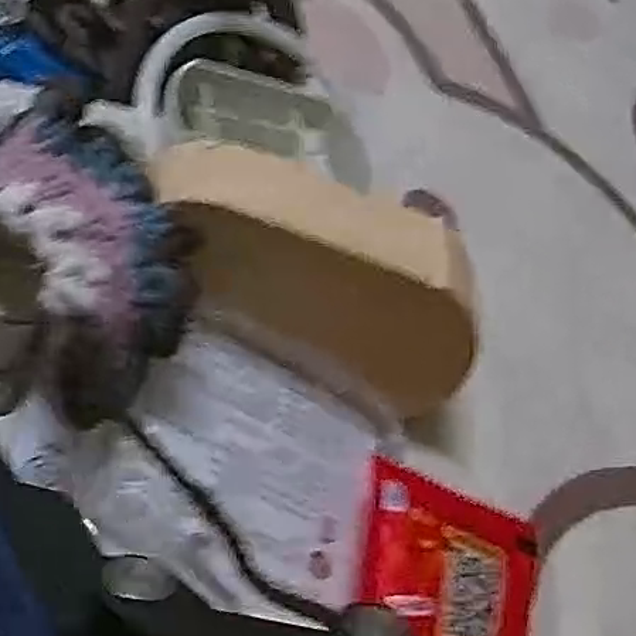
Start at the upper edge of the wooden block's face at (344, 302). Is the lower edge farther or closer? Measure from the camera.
Farther.
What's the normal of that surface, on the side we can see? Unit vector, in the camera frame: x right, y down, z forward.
x=-0.01, y=0.60, z=-0.80
